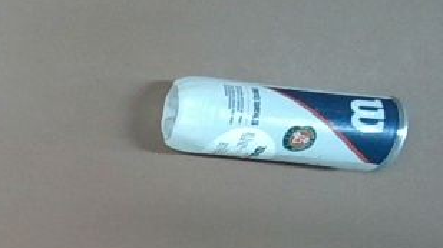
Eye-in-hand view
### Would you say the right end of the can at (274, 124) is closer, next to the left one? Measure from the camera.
No

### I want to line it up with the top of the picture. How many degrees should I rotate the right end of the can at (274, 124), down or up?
Turn it 6 degrees up

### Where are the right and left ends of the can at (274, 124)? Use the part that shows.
(405, 138) and (163, 113)

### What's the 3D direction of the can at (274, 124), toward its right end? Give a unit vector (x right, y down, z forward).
x=0.94, y=0.14, z=0.31

